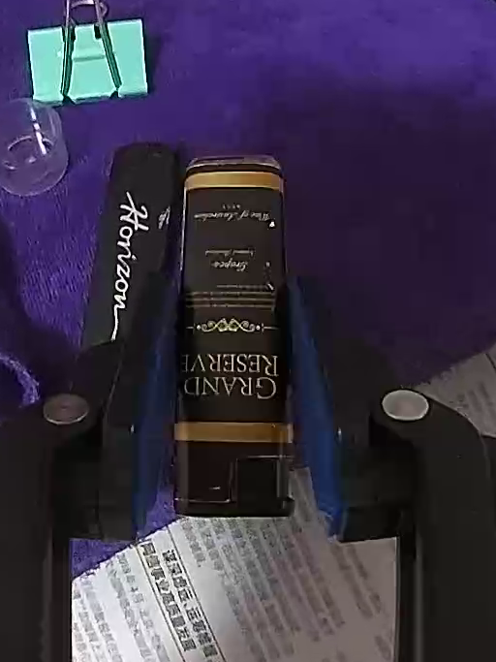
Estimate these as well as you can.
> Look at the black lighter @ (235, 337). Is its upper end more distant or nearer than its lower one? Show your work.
Ends: upper (238, 157); lower (231, 516)
Axis, lower to upper (right, down, forward): [0.01, -0.97, 0.24]
Result: More distant.
